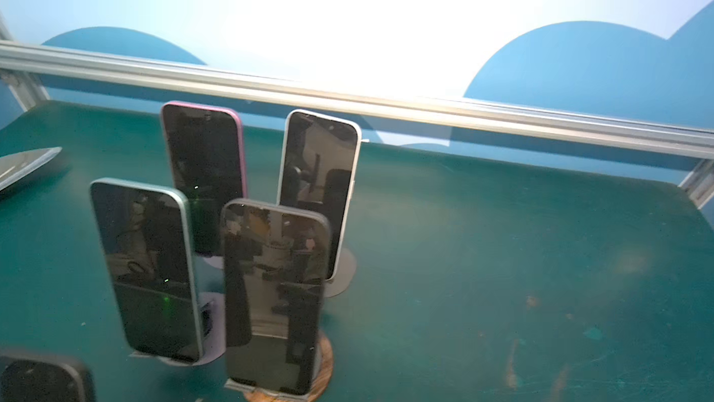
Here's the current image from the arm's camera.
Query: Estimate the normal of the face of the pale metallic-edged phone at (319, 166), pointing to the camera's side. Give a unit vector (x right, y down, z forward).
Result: [-0.20, 0.14, -0.97]
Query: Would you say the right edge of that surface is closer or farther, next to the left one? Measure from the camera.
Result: Closer.
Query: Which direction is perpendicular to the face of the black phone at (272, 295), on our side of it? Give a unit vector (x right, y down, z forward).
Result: [-0.10, 0.26, -0.96]
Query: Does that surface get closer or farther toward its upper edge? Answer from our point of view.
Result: Closer.
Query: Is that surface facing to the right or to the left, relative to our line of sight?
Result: Left.
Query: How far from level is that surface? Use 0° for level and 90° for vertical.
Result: 67 degrees.
